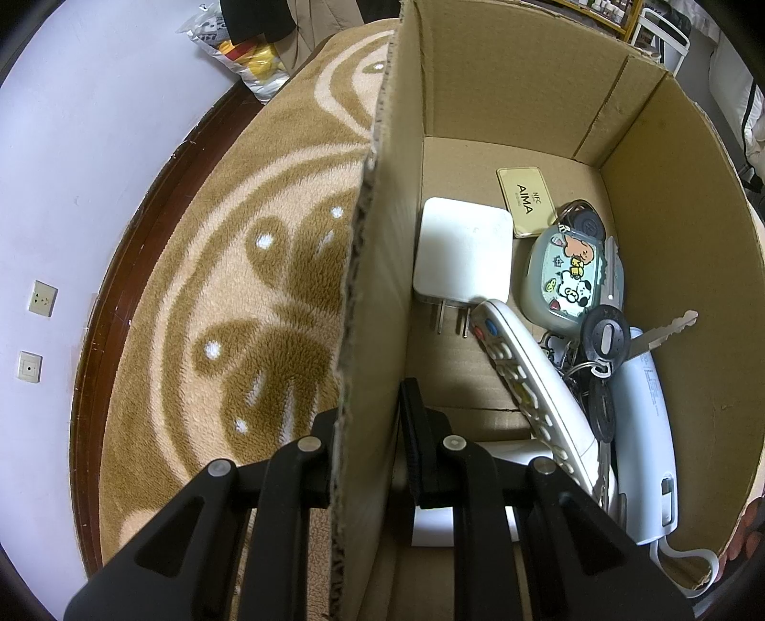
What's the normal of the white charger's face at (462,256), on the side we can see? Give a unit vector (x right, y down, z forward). (-0.14, -0.15, -0.98)
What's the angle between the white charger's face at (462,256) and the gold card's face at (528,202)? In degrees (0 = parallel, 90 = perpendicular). 3°
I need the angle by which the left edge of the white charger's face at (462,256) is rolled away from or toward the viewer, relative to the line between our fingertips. 9° away from the viewer
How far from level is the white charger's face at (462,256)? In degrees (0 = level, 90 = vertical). 7°
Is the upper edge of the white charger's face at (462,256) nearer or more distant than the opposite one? More distant
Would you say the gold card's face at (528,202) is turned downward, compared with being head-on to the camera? No
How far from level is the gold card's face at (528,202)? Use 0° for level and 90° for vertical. 4°
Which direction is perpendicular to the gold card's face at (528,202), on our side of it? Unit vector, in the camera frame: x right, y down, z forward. (-0.13, -0.21, -0.97)
